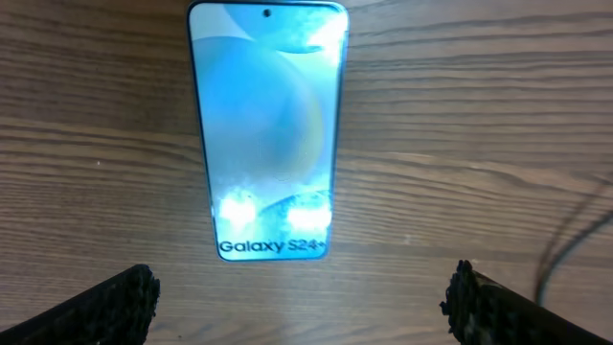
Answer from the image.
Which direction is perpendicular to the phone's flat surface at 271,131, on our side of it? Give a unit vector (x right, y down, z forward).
x=0.07, y=0.48, z=-0.88
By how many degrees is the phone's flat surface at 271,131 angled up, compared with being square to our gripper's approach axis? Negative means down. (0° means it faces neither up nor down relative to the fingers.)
-2
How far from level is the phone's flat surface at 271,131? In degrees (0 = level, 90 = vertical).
1°
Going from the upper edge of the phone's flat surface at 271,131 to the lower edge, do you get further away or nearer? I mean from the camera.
Further away
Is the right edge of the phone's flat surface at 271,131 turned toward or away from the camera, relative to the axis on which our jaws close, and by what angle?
Away by 4°
